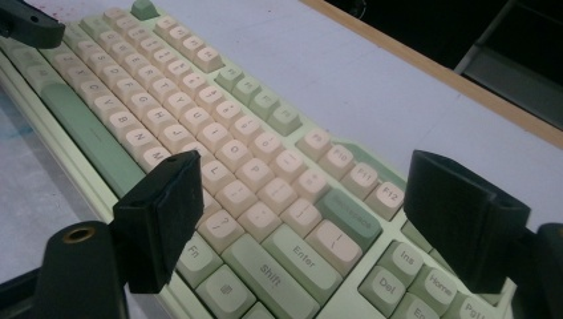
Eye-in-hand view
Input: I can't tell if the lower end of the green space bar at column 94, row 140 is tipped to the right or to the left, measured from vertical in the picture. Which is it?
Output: right
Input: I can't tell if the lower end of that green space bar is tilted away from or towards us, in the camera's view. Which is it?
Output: towards
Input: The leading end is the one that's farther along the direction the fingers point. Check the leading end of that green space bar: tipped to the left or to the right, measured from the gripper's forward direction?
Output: left
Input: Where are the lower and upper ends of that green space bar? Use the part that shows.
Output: column 133, row 189 and column 48, row 85
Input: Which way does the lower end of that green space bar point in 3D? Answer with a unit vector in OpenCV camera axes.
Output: (0.71, 0.61, -0.34)
